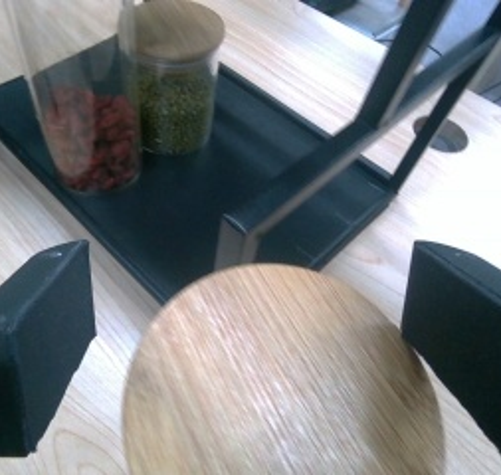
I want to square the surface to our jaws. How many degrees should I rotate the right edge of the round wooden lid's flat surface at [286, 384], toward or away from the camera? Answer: turn it toward the camera by 3°
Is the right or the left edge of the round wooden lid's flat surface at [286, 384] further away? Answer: right
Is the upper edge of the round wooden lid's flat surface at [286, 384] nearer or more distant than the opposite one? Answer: more distant
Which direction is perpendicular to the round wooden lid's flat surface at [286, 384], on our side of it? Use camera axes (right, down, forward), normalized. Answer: [0.13, -0.57, -0.81]
